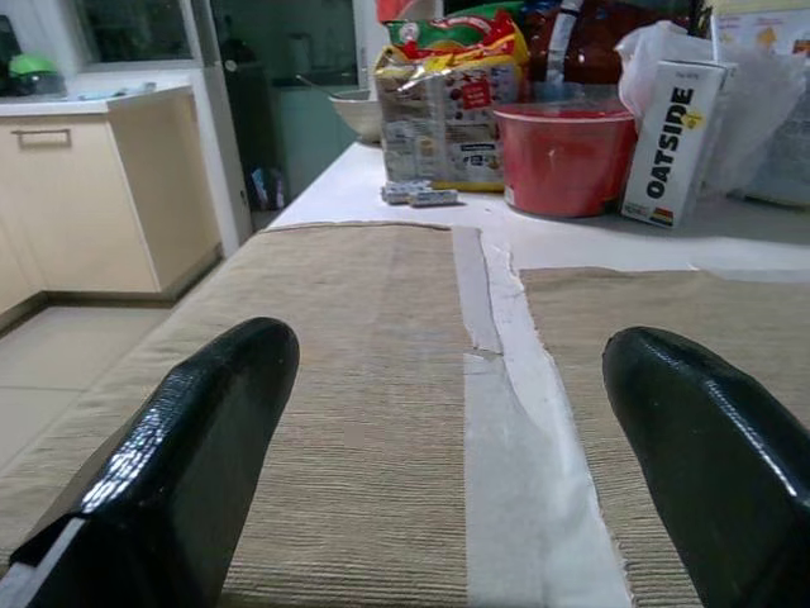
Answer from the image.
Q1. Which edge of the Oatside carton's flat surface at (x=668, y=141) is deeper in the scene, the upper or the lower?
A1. Lower.

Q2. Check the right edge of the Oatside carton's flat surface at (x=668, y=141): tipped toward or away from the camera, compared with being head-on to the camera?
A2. Toward.

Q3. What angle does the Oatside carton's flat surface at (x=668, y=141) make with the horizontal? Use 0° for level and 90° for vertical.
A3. 88°.

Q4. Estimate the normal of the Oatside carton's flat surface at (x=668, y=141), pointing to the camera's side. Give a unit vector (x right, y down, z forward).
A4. (-0.68, 0.40, -0.61)

